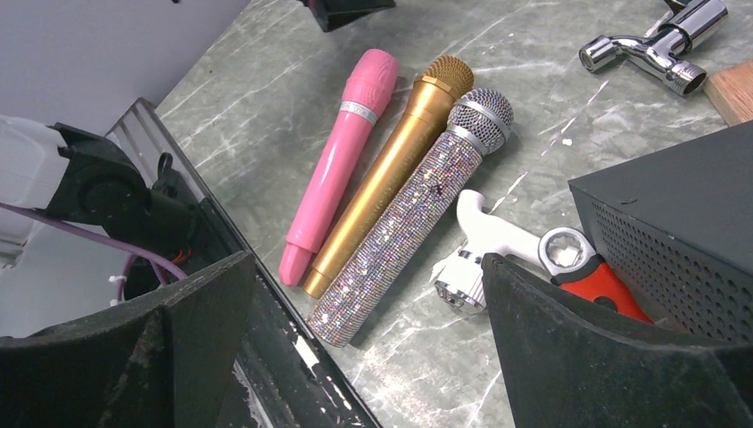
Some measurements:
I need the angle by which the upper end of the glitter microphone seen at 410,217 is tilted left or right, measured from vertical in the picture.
right by 36 degrees
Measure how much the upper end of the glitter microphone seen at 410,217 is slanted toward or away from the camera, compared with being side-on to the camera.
away by 3 degrees
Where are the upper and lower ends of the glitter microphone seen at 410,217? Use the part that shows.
501,93 and 321,338
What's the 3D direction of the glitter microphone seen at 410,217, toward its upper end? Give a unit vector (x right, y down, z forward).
[0.59, -0.81, 0.00]
